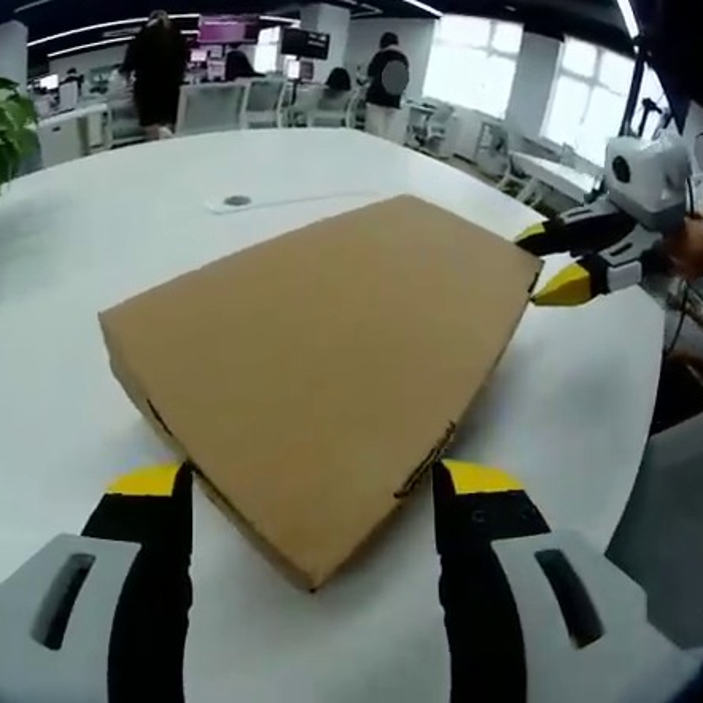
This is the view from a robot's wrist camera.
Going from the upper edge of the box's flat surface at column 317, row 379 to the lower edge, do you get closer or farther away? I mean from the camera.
closer

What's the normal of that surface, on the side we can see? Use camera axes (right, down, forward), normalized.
(0.18, -0.64, -0.74)

